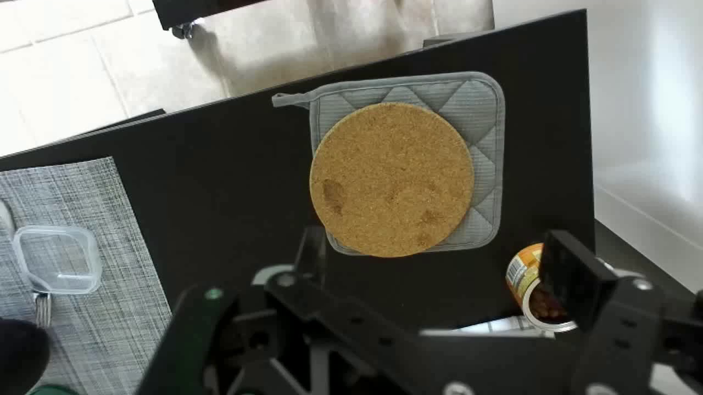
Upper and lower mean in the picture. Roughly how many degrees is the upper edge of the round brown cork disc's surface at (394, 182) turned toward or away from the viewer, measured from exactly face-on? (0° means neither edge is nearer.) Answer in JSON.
{"direction": "toward", "degrees": 20}

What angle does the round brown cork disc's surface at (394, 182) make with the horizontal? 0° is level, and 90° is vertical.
1°.

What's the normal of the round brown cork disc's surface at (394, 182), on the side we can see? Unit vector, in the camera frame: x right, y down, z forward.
[-0.04, 0.37, -0.93]

